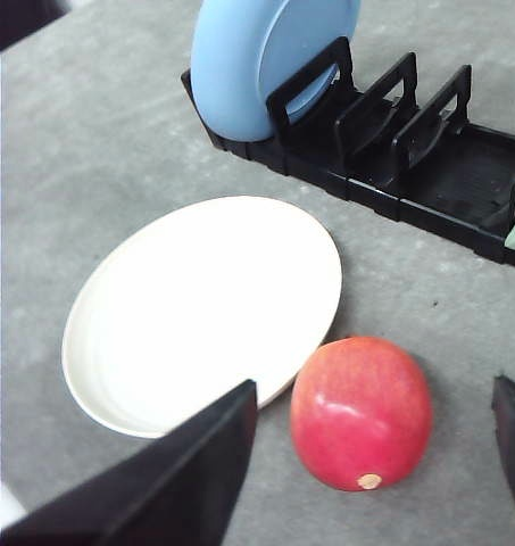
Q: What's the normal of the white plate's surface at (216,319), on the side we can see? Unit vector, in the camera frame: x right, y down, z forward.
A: (-0.34, -0.60, -0.73)
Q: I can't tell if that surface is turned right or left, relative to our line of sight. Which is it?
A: left
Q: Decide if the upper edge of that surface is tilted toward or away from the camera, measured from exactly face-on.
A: away
